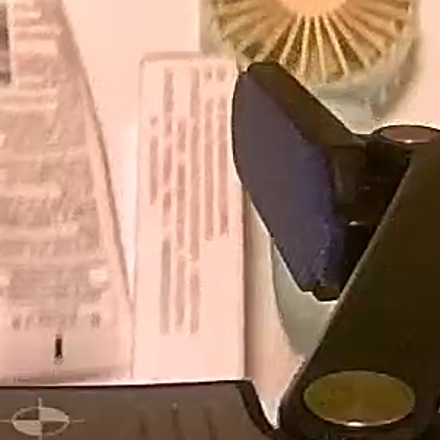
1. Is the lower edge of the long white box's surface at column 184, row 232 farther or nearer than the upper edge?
Nearer.
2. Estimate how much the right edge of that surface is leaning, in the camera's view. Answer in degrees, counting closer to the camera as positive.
1
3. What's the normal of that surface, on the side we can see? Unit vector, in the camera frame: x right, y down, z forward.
(0.01, -0.37, -0.93)
